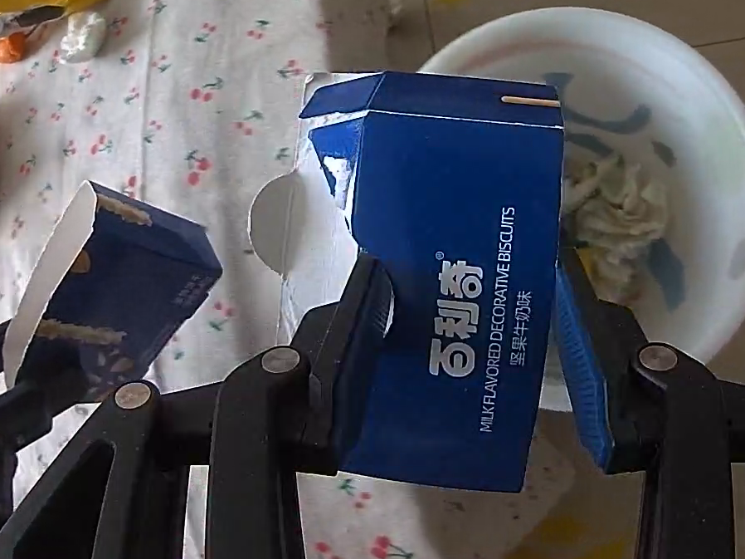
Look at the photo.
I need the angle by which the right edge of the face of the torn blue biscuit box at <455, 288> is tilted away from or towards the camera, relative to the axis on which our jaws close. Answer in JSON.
{"direction": "towards", "degrees": 3}
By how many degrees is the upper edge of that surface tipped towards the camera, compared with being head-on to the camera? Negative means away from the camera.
7
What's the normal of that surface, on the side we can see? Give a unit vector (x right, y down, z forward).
x=-0.24, y=0.10, z=-0.97
